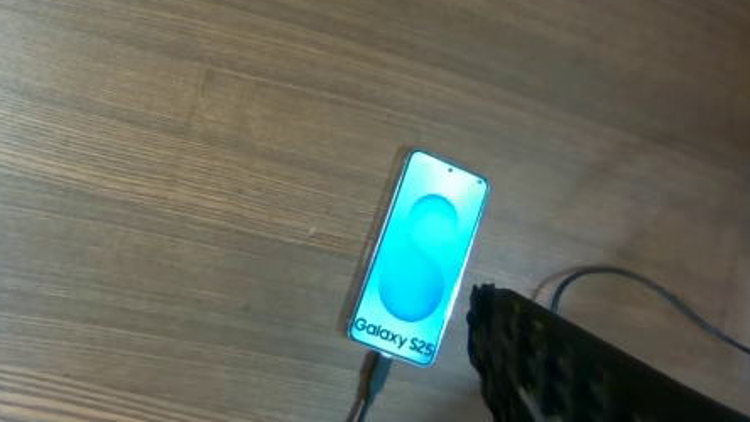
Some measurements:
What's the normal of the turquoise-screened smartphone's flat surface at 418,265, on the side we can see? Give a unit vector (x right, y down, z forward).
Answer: [0.42, 0.07, -0.91]
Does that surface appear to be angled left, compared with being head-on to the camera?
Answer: No
